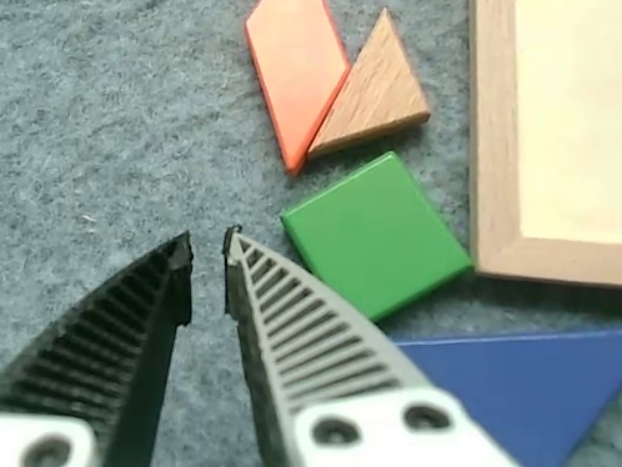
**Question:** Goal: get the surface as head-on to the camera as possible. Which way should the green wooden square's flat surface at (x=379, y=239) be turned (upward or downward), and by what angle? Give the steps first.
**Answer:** Normal (right, down, forward): x=-0.04, y=-0.18, z=-0.98
Result: turn it downward by 10 degrees

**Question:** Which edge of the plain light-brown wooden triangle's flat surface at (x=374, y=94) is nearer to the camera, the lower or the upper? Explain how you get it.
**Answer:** Normal (right, down, forward): x=-0.04, y=-0.18, z=-0.98
Result: the lower edge

